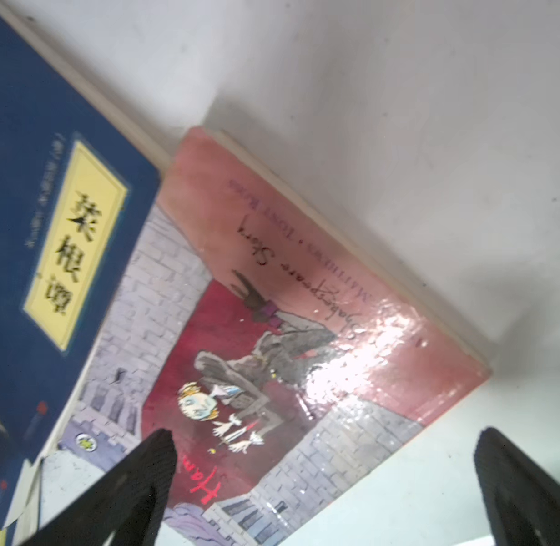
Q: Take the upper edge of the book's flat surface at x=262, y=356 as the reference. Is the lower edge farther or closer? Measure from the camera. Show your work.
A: Normal (right, down, forward): [-0.34, 0.35, -0.87]
Result: Farther
